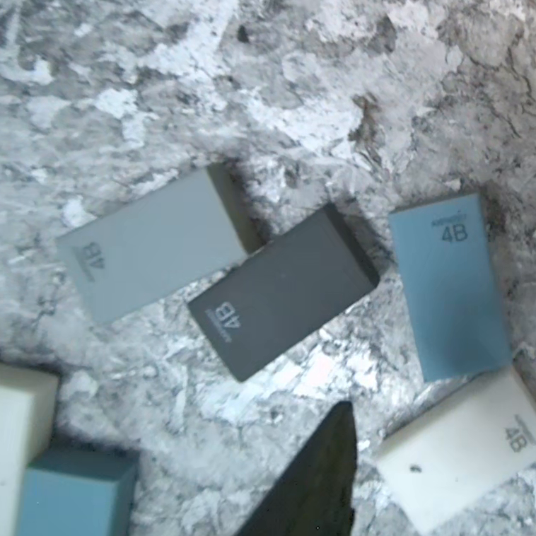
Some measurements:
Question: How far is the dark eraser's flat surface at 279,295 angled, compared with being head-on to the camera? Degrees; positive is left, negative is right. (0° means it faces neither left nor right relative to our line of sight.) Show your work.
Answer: Normal (right, down, forward): x=-0.37, y=0.26, z=-0.89
Result: 21

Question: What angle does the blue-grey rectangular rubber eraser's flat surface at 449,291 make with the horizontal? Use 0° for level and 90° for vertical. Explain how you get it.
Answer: Normal (right, down, forward): x=-0.40, y=0.26, z=-0.88
Up: x=-0.39, y=0.25, z=-0.89
Result: 1 degree

